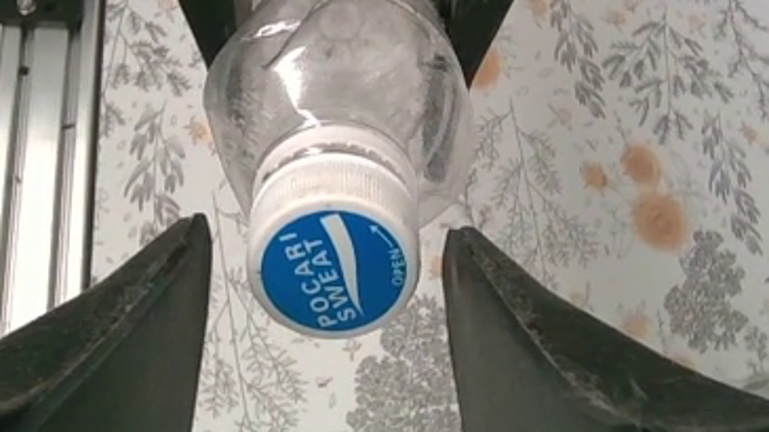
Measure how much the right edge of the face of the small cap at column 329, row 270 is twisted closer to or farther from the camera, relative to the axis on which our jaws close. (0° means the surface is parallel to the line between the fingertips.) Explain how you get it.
Normal (right, down, forward): (0.09, 0.49, -0.87)
Line between the fingertips: (1.00, 0.00, 0.06)
Result: 2° farther
